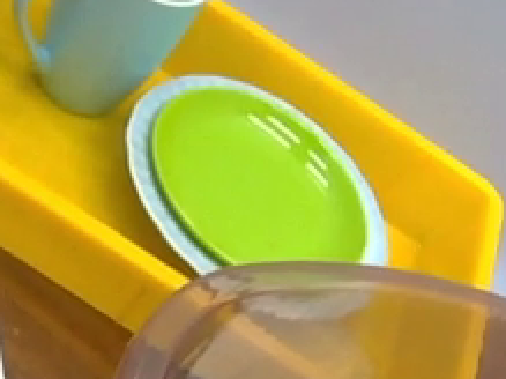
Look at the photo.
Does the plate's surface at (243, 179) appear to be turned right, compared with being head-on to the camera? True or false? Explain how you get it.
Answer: Normal (right, down, forward): [0.55, -0.56, -0.62]
Result: true
